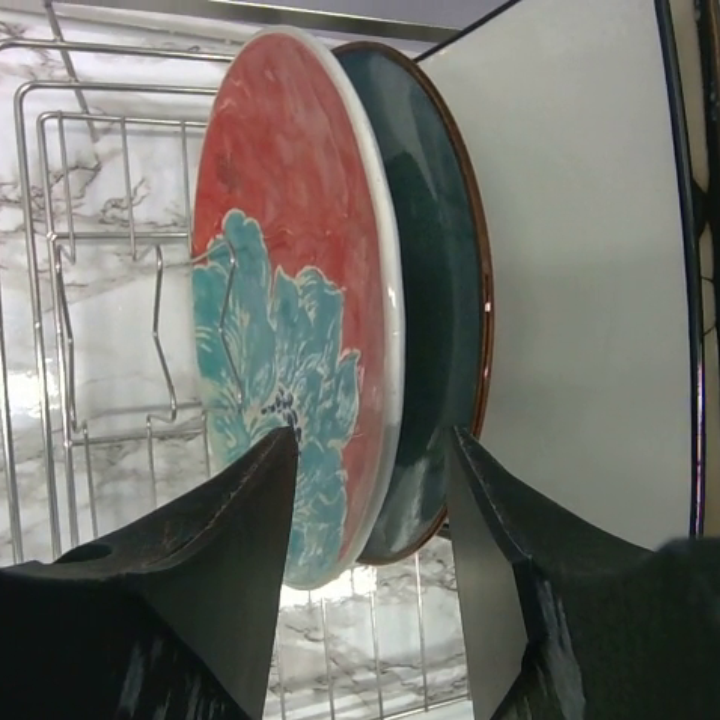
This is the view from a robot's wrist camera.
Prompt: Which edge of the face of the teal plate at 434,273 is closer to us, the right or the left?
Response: the right edge

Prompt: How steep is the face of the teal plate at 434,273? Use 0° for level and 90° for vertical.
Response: 72°

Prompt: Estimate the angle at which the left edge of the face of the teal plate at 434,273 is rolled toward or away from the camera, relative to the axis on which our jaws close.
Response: 53° away from the camera

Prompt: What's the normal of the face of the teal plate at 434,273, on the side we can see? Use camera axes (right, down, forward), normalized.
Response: x=-0.83, y=0.06, z=-0.55

